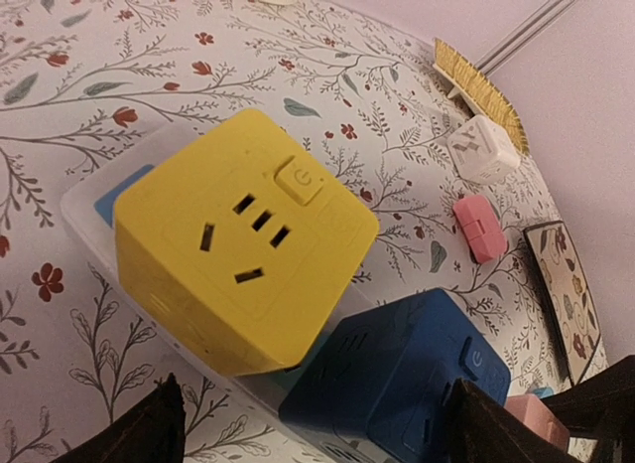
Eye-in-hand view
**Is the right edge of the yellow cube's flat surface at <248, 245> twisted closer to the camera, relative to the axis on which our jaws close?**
No

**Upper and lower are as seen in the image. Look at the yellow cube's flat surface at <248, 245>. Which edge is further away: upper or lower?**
The upper edge

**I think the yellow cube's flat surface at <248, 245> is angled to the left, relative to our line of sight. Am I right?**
No

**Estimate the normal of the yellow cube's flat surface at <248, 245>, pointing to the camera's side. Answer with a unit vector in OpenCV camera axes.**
[0.48, -0.40, -0.78]

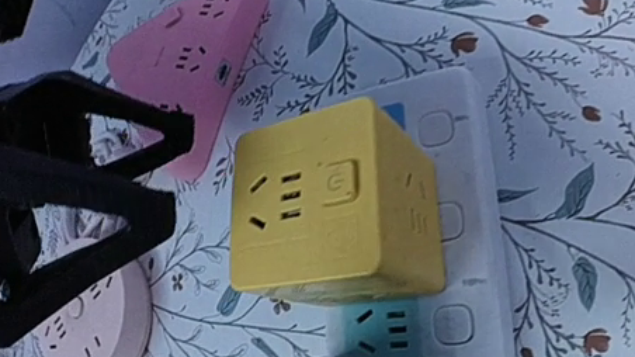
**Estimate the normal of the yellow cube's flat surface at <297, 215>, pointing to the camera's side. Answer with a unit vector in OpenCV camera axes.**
[-0.54, -0.30, -0.78]

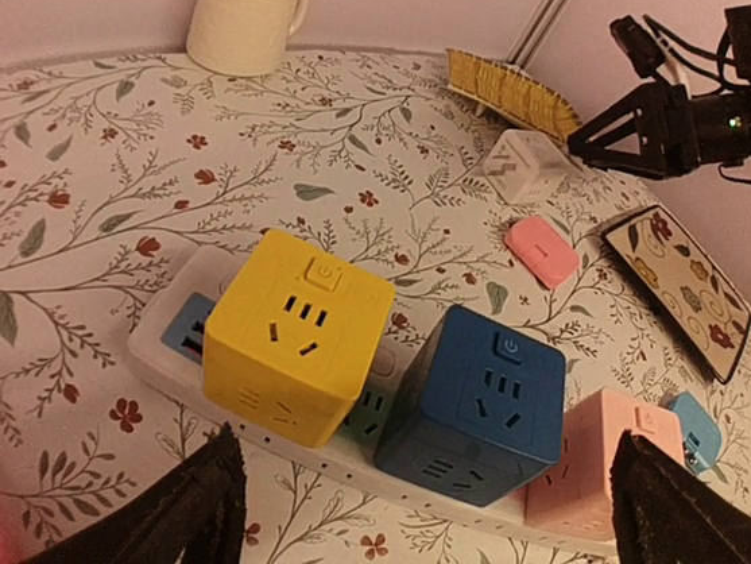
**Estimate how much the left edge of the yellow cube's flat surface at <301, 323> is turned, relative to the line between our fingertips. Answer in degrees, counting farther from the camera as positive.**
-24

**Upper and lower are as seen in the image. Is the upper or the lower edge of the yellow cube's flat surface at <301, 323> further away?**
The upper edge

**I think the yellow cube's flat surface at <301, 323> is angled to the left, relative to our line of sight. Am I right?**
No

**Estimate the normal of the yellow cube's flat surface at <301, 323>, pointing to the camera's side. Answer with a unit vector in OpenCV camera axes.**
[0.33, -0.57, -0.75]

